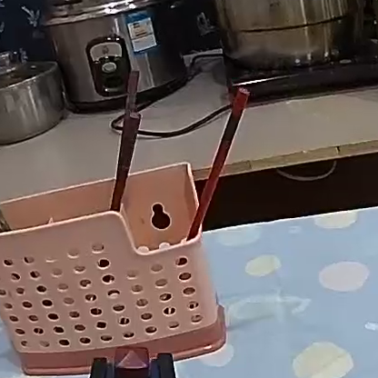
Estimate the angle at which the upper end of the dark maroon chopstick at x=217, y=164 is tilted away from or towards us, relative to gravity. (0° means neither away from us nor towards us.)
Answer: 6° towards
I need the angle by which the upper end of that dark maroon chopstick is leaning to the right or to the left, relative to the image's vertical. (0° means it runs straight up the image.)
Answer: 20° right
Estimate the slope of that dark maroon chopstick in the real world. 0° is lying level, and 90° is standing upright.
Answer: 61°
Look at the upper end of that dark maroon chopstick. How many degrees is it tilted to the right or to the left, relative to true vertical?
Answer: 29° right
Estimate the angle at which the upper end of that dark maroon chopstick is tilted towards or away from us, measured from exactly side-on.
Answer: 26° towards
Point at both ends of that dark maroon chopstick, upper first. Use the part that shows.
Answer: x=244, y=88 and x=190, y=241
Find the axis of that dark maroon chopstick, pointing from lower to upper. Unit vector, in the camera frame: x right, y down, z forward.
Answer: (0.28, -0.83, -0.48)
